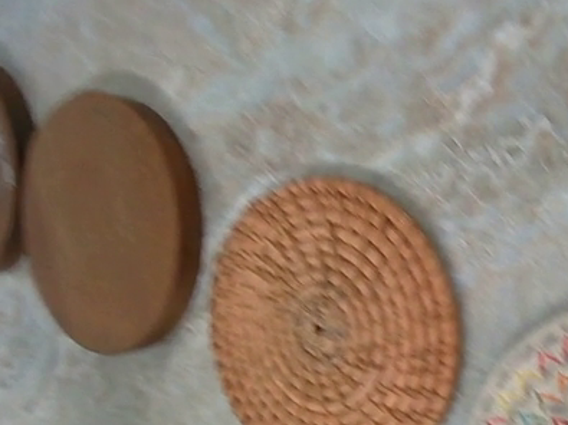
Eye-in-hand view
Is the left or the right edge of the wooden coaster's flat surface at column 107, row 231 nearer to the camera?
The right edge.
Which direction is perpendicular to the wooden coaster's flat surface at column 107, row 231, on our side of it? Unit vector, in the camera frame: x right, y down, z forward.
(-0.69, -0.04, -0.72)
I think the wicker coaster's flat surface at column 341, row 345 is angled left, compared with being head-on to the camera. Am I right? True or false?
True.
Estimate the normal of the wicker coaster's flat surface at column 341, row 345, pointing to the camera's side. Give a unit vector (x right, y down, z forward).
(-0.69, -0.03, -0.73)
